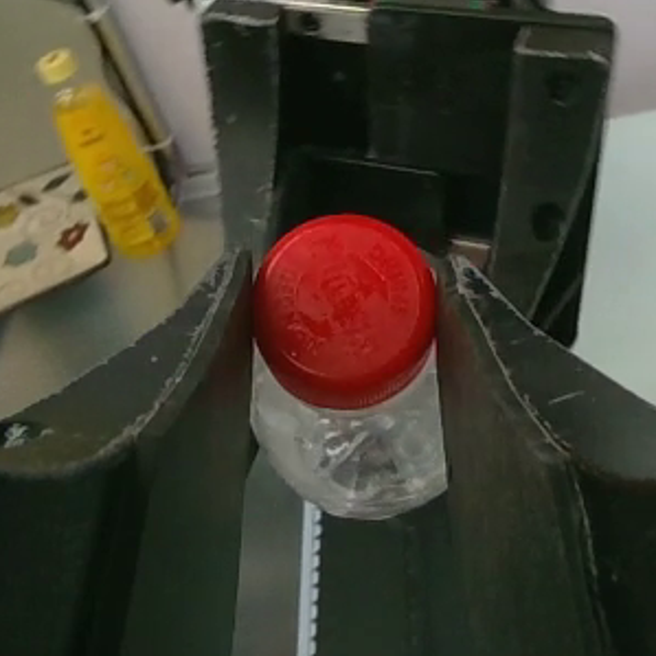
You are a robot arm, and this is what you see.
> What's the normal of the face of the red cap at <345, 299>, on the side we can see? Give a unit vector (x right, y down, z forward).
[-0.07, -0.20, -0.98]
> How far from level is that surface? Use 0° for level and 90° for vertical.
30 degrees
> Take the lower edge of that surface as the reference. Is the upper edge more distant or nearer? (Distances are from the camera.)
more distant
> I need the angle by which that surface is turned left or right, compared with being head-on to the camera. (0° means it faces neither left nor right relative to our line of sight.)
left by 3 degrees
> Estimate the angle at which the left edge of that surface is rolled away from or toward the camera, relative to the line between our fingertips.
away from the camera by 1 degree
